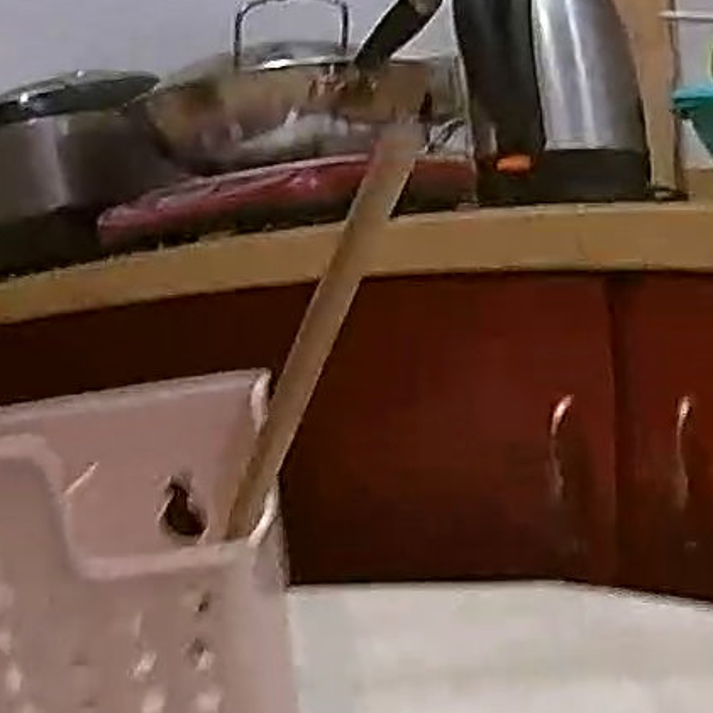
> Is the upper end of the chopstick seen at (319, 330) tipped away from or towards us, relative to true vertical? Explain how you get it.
Ends: upper (411, 122); lower (231, 542)
Axis, lower to upper (right, down, forward): [0.36, -0.80, -0.48]
Up: [-0.11, -0.99, -0.13]
Result: towards
